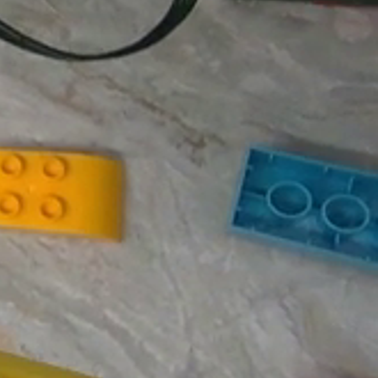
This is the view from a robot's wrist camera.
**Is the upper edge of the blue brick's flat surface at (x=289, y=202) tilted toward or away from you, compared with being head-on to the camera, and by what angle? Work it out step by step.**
Normal (right, down, forward): x=0.07, y=-0.19, z=-0.98
Result: Away from me by 10°.

